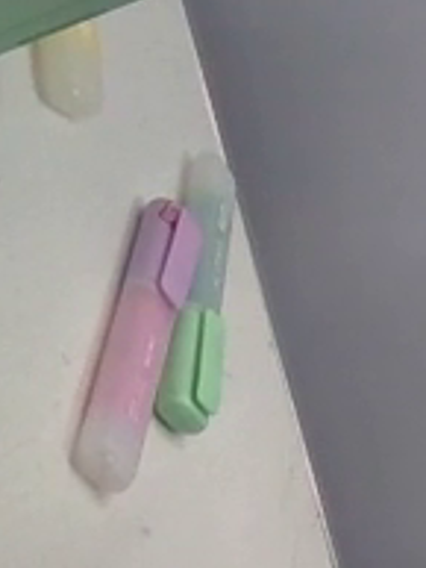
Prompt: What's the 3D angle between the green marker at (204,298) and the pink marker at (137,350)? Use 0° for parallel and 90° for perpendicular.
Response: 7 degrees.

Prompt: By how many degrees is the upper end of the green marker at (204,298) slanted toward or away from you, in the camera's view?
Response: 41 degrees away from me.

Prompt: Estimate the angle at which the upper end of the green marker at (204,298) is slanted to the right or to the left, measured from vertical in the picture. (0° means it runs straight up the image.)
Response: 7 degrees to the right.

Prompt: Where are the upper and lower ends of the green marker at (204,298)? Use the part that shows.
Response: (222,155) and (187,434)

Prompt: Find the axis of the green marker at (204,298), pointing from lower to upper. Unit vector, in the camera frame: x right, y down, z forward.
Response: [0.10, -0.75, 0.65]

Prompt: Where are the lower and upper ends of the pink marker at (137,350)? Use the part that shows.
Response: (95,490) and (181,204)

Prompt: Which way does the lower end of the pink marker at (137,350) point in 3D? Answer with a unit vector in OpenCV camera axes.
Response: [-0.20, 0.72, -0.67]

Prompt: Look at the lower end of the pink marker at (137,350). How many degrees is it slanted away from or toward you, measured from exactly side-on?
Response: 38 degrees toward me.

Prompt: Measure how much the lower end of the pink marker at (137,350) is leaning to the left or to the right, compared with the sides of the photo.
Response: 17 degrees to the left.

